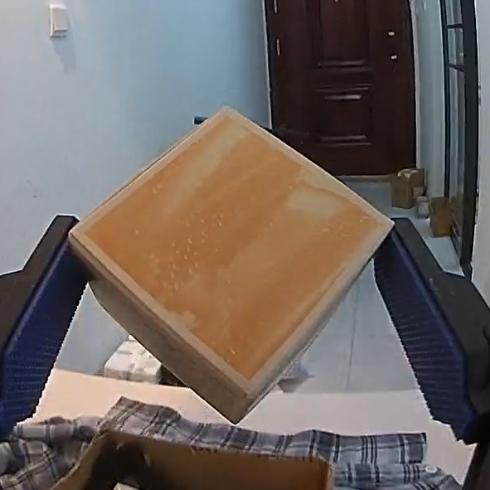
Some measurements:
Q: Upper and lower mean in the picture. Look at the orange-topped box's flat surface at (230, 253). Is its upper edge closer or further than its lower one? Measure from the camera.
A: Further.
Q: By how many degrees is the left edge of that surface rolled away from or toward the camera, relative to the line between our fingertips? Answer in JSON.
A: {"direction": "toward", "degrees": 3}
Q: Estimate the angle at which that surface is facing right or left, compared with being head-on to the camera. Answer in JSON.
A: {"direction": "right", "degrees": 4}
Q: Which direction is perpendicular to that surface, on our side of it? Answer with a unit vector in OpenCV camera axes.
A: [0.08, -0.42, -0.90]
